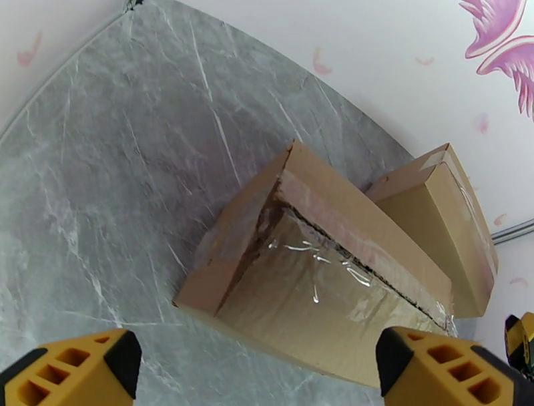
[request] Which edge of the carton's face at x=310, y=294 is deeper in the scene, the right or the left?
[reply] the right edge
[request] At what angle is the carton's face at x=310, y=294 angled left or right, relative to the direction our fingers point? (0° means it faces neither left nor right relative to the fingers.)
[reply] 21 degrees right
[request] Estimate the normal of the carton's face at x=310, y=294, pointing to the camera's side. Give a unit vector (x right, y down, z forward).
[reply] [0.34, -0.05, -0.94]
